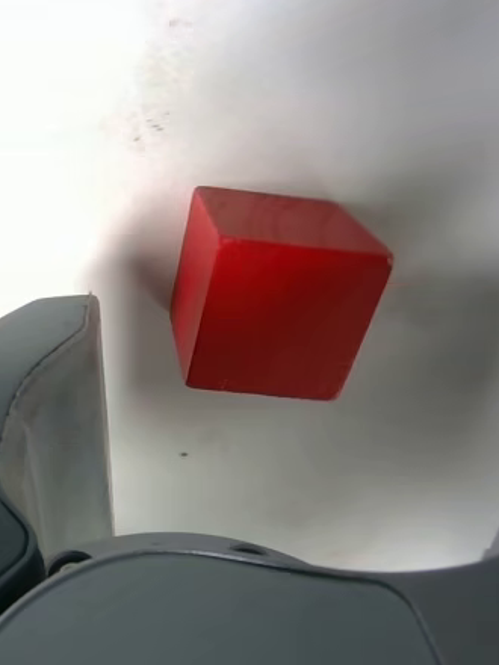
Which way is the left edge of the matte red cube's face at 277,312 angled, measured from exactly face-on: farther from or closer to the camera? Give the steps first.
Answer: Normal (right, down, forward): x=0.20, y=0.48, z=-0.85
Result: closer to the camera
